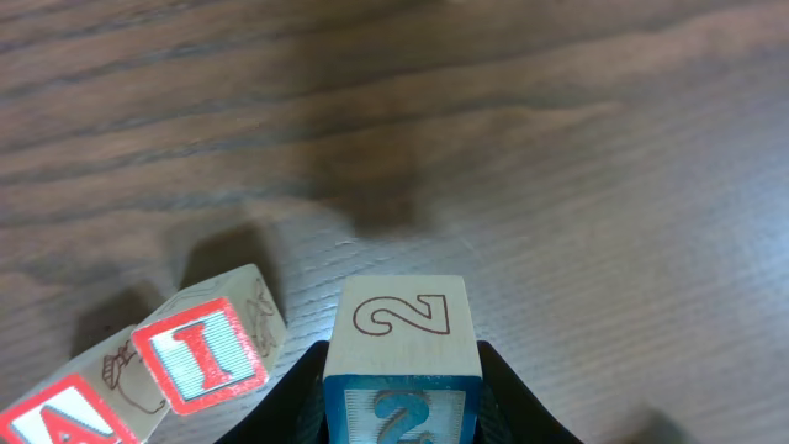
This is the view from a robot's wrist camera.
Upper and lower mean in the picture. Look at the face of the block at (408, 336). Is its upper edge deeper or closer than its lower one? Deeper.
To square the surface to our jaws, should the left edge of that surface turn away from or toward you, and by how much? Turn it toward me by 2 degrees.
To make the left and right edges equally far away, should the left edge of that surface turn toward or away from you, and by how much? Turn it toward me by 1 degree.
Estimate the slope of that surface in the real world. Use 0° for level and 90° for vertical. 73 degrees.
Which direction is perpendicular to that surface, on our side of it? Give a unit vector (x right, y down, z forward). [-0.04, -0.88, -0.48]
